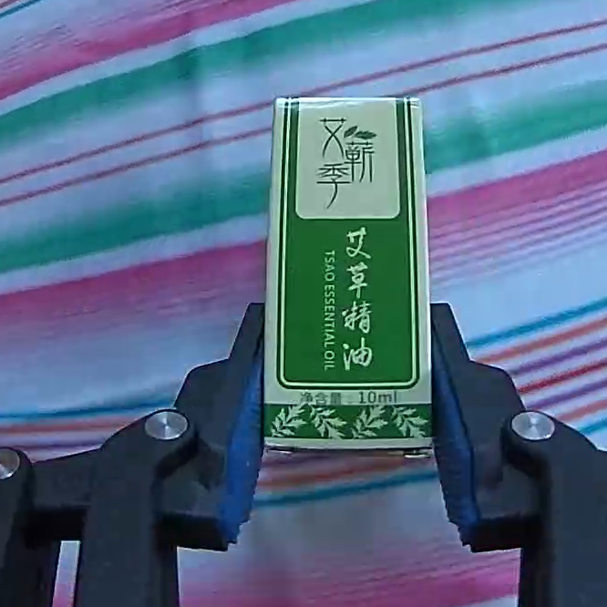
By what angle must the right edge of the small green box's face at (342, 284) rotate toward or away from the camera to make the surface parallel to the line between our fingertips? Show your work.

Normal (right, down, forward): (-0.10, -0.11, -0.99)
Line between the fingertips: (1.00, 0.01, -0.07)
Result: turn it away from the camera by 2 degrees

